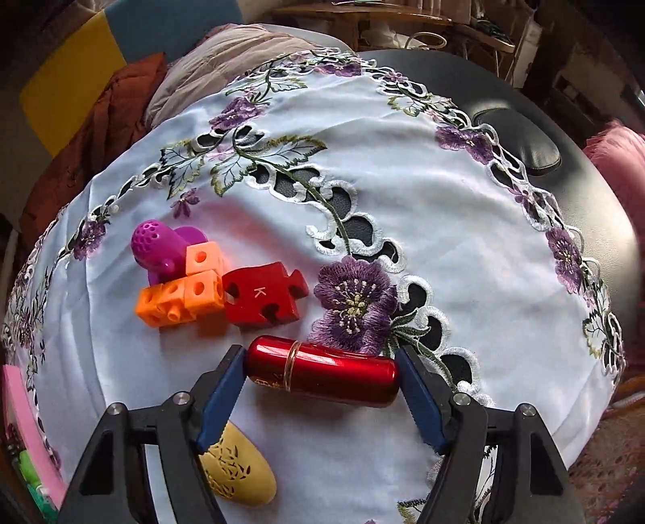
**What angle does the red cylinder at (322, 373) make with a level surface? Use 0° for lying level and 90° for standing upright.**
2 degrees

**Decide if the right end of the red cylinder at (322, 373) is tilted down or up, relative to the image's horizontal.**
down

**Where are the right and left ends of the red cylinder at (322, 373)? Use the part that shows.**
(398, 387) and (246, 353)

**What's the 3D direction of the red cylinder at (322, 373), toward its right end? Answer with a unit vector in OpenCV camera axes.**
(0.97, 0.19, -0.12)

